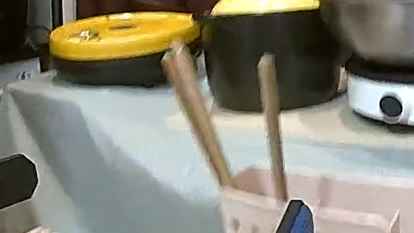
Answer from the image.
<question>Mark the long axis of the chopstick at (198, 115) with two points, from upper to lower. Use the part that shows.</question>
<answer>(170, 44) and (229, 186)</answer>
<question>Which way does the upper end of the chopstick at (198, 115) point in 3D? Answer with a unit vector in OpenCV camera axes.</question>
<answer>x=-0.37, y=-0.87, z=-0.33</answer>
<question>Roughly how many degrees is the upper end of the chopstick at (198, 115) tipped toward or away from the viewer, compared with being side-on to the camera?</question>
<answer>19° toward</answer>
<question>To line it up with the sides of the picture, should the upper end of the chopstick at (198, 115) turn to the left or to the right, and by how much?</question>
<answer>turn it 23° right</answer>
